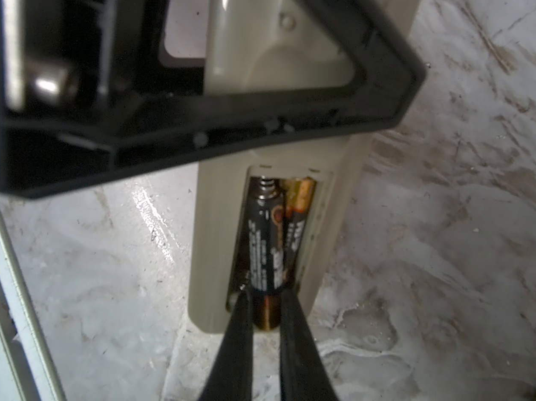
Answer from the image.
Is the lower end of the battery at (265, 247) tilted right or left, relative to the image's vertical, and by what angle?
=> 0°.
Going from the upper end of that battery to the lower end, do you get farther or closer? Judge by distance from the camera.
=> Farther.
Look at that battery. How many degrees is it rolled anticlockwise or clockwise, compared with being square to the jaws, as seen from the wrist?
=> 0°.
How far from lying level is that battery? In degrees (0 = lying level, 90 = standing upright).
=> 19°.
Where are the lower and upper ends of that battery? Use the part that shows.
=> (266, 329) and (265, 177)
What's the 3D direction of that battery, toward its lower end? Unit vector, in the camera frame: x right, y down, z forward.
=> x=0.01, y=0.91, z=0.42
